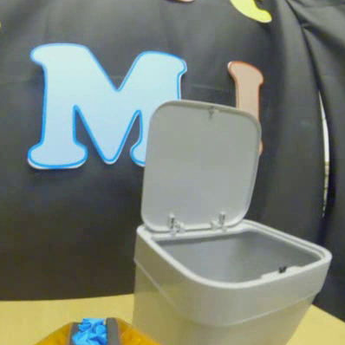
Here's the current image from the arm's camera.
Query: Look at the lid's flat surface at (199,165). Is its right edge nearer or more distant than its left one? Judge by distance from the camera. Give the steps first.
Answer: Normal (right, down, forward): [0.46, 0.12, -0.88]
Result: More distant.
